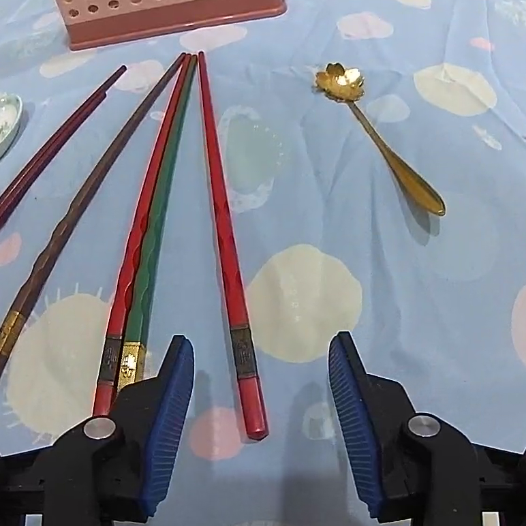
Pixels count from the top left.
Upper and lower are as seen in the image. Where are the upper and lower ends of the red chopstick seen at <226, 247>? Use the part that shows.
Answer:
<200, 52> and <258, 441>
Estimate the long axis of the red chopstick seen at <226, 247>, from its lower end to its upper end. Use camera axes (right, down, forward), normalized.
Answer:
x=-0.17, y=-0.83, z=0.54
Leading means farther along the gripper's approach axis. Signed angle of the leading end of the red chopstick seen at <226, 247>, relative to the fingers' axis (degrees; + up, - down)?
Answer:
39
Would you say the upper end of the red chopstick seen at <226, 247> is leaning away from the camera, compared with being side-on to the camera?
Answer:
yes
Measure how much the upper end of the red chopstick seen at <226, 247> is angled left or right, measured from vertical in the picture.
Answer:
left by 8 deg
